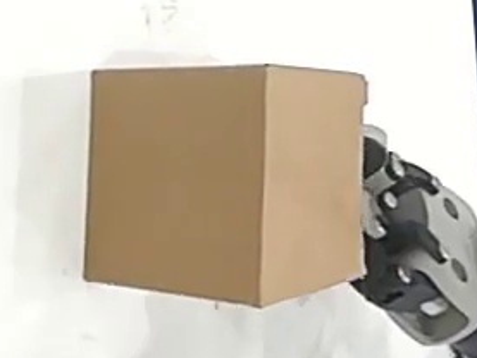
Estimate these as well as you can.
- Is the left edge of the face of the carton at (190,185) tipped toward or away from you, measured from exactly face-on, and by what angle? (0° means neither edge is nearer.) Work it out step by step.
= Normal (right, down, forward): (-0.54, 0.05, -0.84)
Result: 36 degrees away
